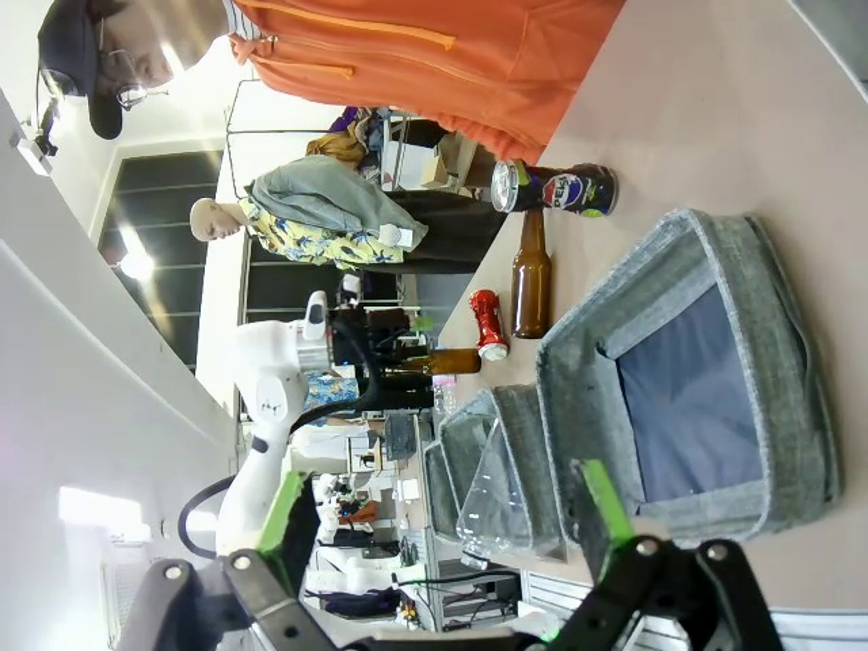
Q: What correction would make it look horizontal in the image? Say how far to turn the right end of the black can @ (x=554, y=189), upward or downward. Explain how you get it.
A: Ends: right (x=617, y=193); left (x=491, y=187)
Result: turn it 3 deg up
